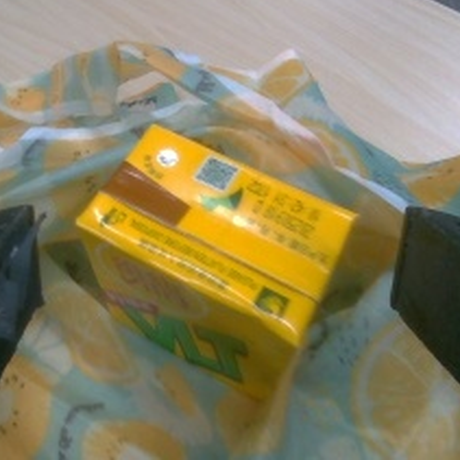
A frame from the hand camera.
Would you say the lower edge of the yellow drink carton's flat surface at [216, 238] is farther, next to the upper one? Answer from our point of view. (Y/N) N
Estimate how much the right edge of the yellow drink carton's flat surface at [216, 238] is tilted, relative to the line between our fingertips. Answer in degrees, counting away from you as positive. -5
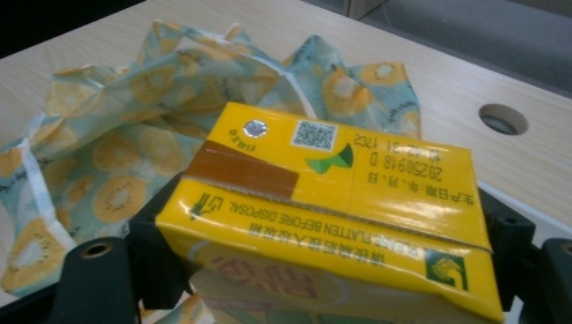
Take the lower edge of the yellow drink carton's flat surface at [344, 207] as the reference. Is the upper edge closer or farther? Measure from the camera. farther
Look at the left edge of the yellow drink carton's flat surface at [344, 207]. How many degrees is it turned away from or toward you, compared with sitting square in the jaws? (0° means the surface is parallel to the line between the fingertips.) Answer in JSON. {"direction": "none", "degrees": 0}
